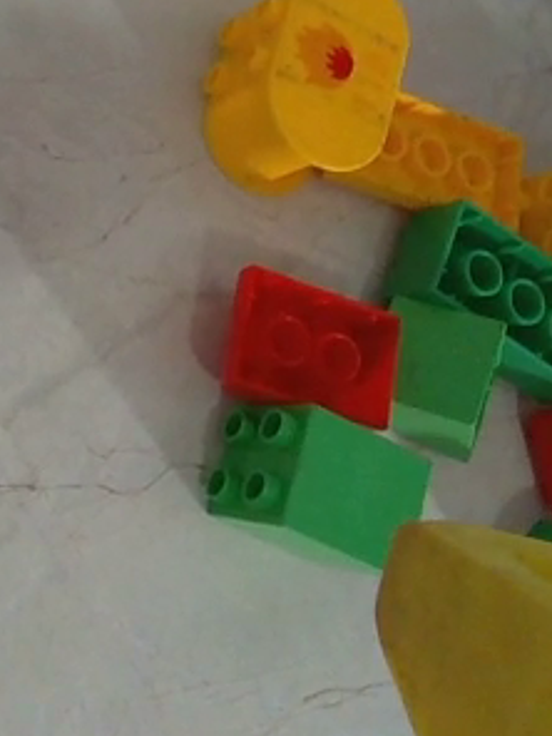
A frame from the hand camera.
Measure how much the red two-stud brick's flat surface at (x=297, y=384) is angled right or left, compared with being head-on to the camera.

Right by 36 degrees.

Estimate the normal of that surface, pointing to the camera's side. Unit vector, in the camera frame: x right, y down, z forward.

x=0.57, y=-0.10, z=-0.81

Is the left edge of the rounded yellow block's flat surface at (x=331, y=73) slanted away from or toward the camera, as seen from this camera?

Toward the camera.

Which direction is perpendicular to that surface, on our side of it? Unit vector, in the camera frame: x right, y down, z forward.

x=0.59, y=-0.07, z=-0.81

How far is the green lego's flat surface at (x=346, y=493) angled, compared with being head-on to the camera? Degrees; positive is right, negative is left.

39

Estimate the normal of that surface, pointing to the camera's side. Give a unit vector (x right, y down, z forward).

x=0.59, y=-0.07, z=-0.81

